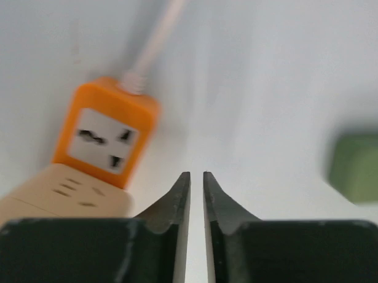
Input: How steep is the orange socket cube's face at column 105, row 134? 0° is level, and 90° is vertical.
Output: 7°
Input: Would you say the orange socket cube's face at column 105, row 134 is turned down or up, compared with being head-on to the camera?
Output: Down
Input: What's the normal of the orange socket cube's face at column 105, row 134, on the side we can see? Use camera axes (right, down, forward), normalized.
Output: (0.01, 0.24, -0.97)
